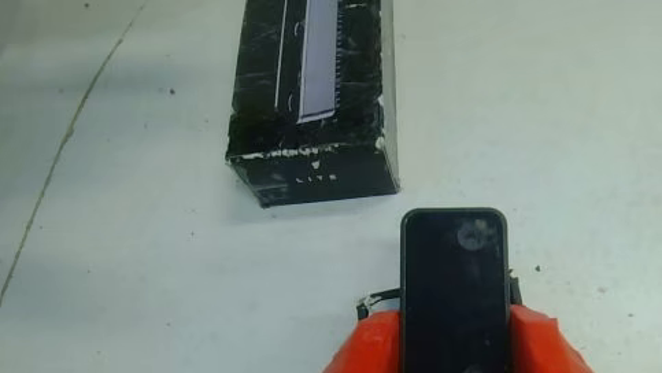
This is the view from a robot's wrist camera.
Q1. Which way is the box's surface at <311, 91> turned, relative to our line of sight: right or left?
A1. left

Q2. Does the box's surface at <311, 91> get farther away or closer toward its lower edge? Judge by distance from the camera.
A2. closer

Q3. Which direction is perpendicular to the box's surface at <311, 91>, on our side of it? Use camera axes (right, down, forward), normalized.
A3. (-0.29, -0.58, -0.76)

